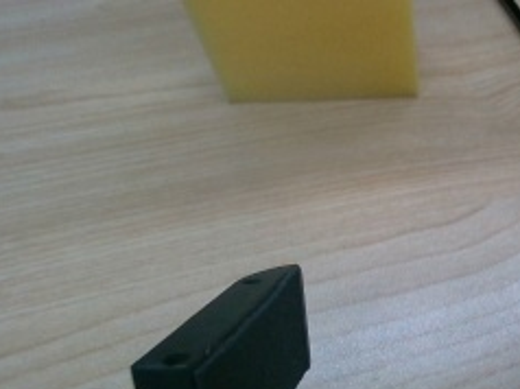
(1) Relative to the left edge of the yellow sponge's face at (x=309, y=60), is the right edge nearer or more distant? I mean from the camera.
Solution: nearer
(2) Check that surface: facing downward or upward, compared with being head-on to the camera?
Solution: down
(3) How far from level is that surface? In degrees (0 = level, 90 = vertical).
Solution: 89 degrees
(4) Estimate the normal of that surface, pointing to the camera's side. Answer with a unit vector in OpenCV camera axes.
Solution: x=-0.16, y=0.77, z=-0.62
